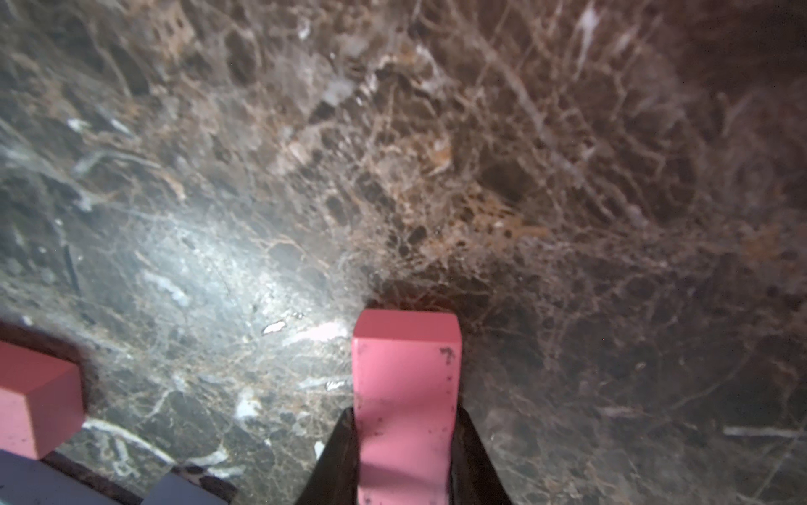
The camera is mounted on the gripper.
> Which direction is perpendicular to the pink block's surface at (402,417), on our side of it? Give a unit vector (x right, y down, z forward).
x=-0.04, y=0.26, z=-0.96
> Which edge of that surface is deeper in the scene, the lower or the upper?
lower
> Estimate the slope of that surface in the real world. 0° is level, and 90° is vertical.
3°
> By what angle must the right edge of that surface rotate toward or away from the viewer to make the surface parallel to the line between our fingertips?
turn it 3° away from the viewer
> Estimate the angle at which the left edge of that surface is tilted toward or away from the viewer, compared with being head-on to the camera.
4° away
